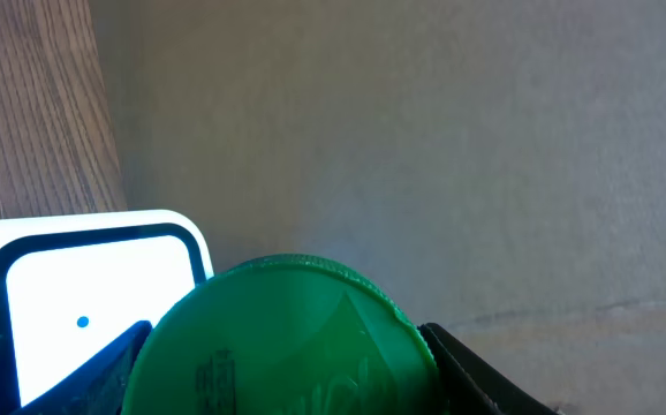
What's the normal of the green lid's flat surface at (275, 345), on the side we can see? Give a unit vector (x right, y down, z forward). x=0.08, y=-0.10, z=-0.99
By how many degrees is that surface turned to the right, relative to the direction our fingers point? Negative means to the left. 0
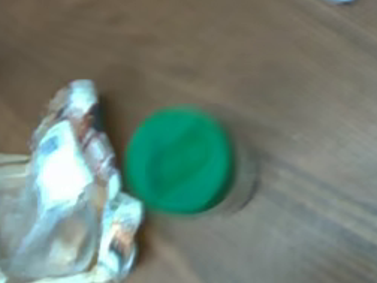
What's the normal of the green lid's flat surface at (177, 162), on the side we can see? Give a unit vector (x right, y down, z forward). x=-0.33, y=-0.17, z=-0.93
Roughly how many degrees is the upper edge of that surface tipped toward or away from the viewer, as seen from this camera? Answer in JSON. {"direction": "away", "degrees": 8}
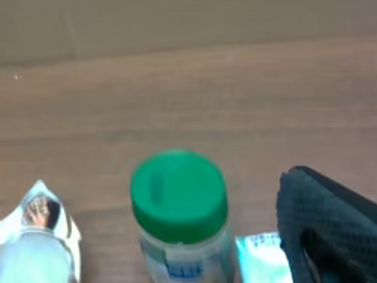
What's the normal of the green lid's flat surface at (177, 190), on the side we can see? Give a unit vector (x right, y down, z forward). x=-0.08, y=-0.73, z=-0.68
